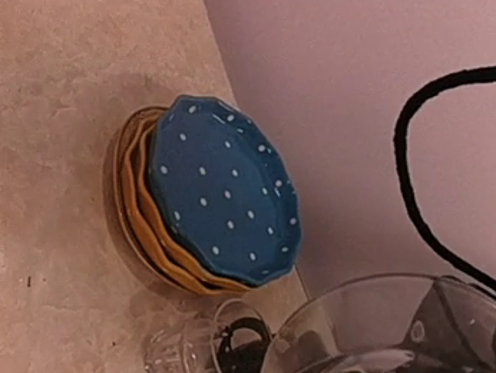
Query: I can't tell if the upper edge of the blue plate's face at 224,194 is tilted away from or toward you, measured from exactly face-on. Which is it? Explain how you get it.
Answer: Normal (right, down, forward): (0.71, -0.42, -0.56)
Result: Away from me.
